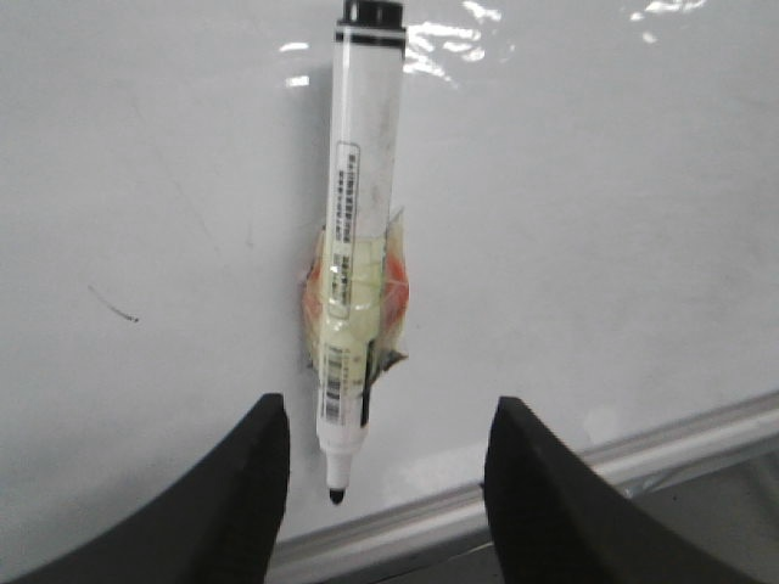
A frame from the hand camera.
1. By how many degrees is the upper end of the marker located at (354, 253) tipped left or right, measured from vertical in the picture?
Right by 5 deg.
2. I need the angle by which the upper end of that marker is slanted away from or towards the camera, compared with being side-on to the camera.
Towards by 26 deg.
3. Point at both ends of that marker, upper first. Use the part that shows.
(376, 0) and (332, 503)
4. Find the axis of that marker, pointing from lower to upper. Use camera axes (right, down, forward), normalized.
(0.10, -0.90, -0.43)
